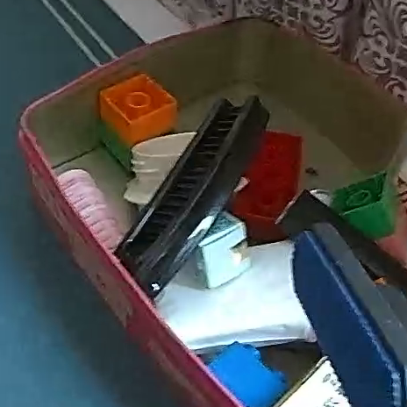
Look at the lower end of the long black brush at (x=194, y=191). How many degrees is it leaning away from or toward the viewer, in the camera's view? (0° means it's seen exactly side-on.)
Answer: 27 degrees toward the viewer
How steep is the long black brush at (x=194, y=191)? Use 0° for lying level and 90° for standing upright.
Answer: 11 degrees
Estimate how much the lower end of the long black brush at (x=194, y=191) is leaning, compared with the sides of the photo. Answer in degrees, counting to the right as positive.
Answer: -33
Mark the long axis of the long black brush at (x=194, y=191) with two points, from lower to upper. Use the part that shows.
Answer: (x=131, y=285) and (x=254, y=95)
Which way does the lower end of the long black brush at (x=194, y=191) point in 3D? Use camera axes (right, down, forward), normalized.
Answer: [-0.48, 0.76, -0.43]
